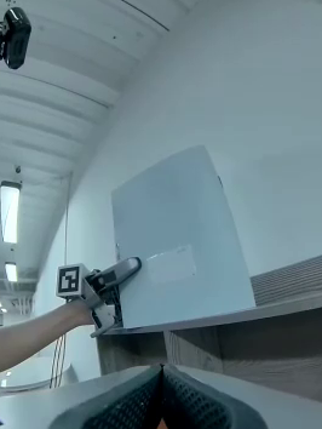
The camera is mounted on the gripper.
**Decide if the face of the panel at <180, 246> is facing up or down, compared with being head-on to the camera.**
up

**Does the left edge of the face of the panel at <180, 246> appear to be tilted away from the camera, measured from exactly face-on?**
yes

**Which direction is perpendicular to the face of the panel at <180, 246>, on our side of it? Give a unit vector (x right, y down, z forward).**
x=-0.51, y=-0.40, z=-0.77

